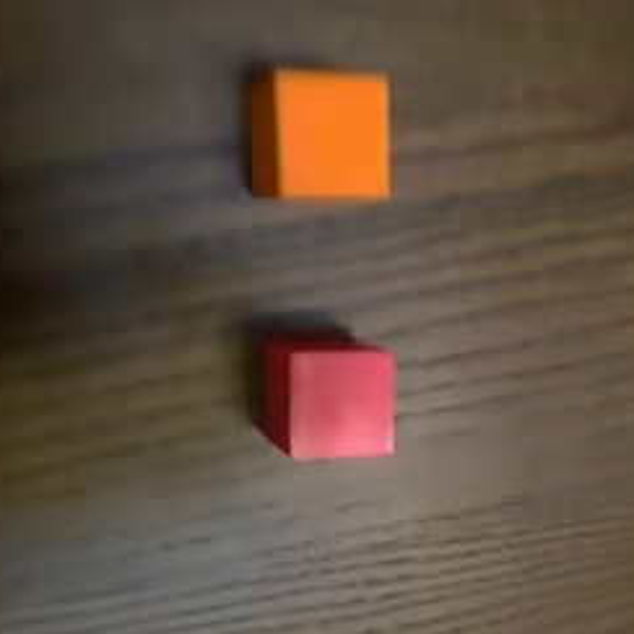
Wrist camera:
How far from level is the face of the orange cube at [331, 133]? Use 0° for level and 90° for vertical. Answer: 4 degrees
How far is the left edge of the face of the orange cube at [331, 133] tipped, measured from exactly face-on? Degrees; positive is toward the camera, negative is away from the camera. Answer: 21
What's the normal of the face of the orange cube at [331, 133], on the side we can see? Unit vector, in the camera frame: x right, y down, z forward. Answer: x=0.33, y=0.03, z=-0.94
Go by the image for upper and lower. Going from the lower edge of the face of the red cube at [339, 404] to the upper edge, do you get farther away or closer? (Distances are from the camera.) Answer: closer
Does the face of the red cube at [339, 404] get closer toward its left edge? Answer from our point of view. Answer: yes
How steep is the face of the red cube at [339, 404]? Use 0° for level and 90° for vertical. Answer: 1 degree
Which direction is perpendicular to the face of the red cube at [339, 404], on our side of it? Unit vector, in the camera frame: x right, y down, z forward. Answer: x=0.29, y=0.08, z=-0.95
